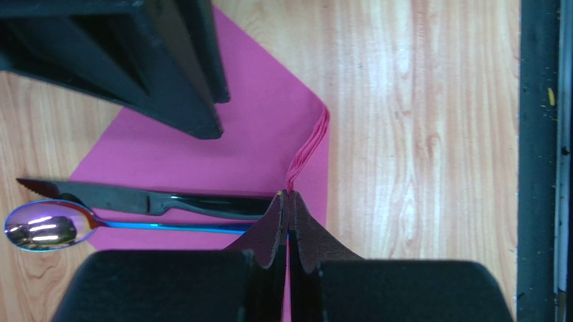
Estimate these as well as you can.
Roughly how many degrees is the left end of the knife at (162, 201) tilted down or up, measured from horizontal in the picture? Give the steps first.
Ends: left (14, 187); right (271, 212)
Result: Up by 6 degrees
